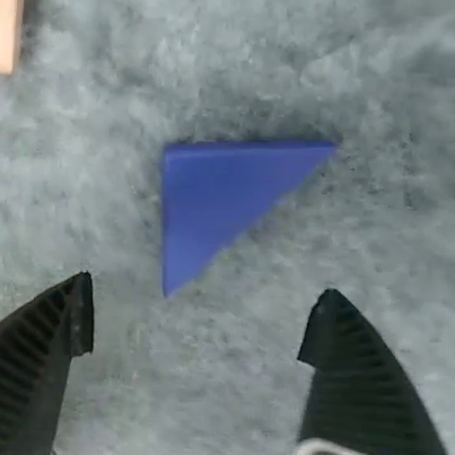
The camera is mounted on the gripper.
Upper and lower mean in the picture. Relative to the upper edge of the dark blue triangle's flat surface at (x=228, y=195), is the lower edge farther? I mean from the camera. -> Yep.
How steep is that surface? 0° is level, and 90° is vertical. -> 1 degree.
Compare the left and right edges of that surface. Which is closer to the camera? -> Left.
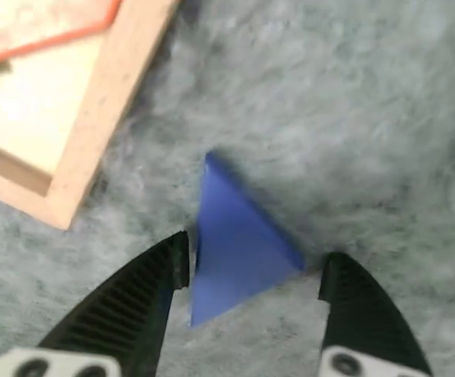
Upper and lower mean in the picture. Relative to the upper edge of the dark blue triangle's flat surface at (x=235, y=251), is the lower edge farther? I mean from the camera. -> Yep.
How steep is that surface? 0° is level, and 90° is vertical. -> 1 degree.
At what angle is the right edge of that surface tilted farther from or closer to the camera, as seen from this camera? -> Closer by 5 degrees.
